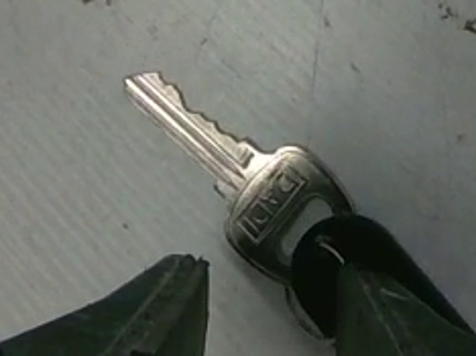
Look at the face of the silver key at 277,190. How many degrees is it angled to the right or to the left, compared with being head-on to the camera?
Left by 17°.

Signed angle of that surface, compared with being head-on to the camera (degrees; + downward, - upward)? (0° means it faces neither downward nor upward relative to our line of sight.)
15

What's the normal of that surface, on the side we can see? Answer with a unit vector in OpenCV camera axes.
[-0.33, 0.22, -0.92]

